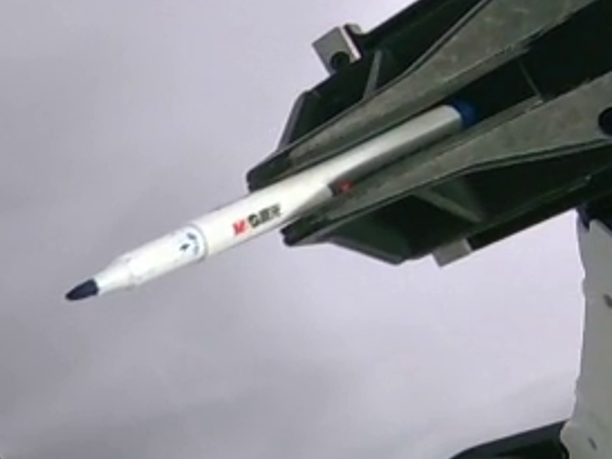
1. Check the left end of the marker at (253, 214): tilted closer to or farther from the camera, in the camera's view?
closer to the camera
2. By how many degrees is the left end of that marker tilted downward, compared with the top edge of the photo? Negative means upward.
26
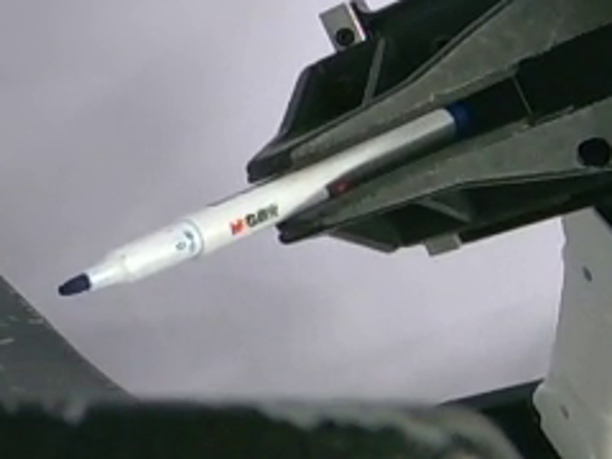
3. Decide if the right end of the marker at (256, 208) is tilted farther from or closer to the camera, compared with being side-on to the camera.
farther from the camera
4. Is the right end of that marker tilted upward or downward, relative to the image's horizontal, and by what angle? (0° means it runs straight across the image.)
upward by 24 deg
